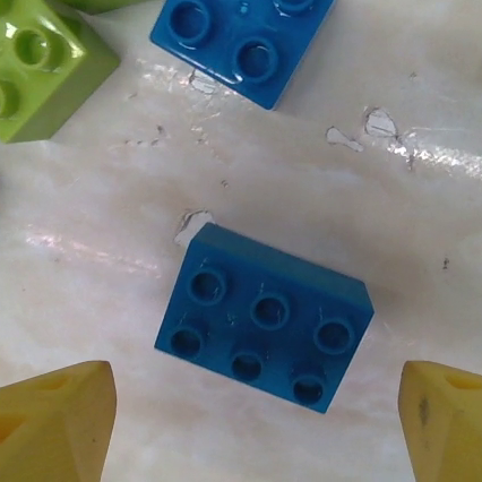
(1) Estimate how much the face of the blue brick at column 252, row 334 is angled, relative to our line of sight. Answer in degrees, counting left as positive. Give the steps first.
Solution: Normal (right, down, forward): [-0.13, 0.28, -0.95]
Result: 7
